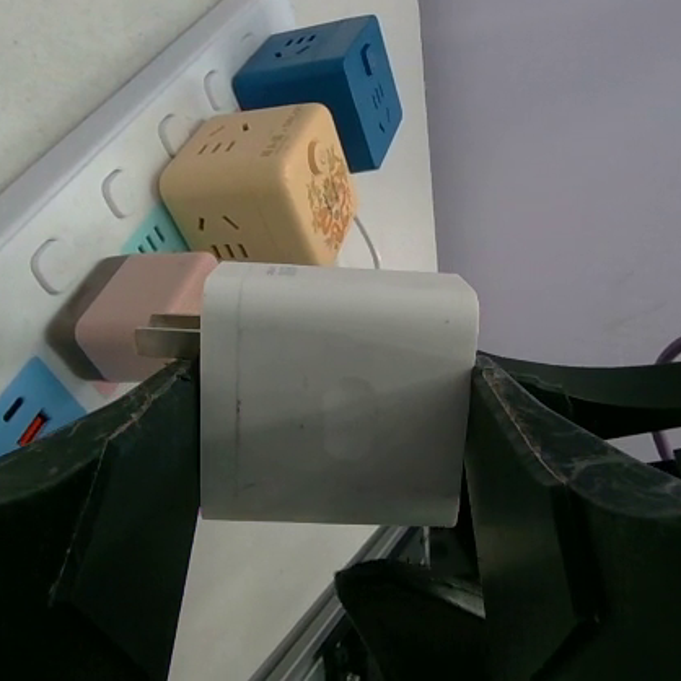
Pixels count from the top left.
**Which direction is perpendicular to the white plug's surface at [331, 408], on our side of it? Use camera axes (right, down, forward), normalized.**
[0.00, 0.24, -0.97]

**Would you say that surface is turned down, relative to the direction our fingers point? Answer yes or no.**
no

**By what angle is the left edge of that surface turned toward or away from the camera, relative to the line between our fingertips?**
toward the camera by 2 deg

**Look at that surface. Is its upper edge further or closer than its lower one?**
closer

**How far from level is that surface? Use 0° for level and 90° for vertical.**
66 deg

